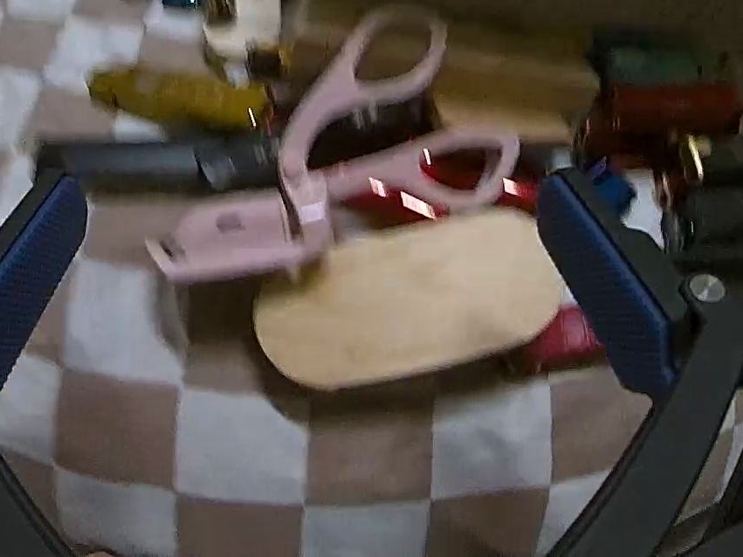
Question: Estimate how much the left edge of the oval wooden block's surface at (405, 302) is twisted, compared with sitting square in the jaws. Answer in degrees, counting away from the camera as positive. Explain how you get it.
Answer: Normal (right, down, forward): [0.02, -0.27, -0.96]
Line between the fingertips: [0.99, -0.03, 0.13]
Result: 6

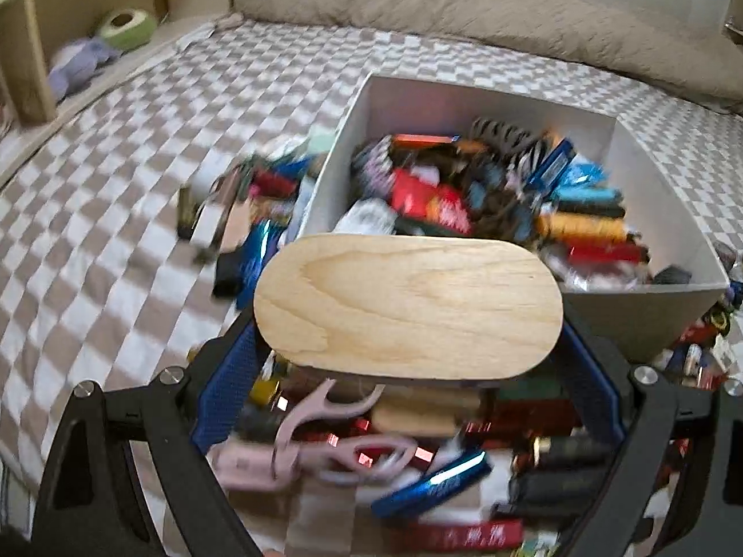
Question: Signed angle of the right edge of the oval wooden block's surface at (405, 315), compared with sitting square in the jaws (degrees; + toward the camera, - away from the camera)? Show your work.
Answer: Normal (right, down, forward): [-0.09, -0.42, -0.90]
Line between the fingertips: [1.00, 0.01, -0.08]
Result: 1

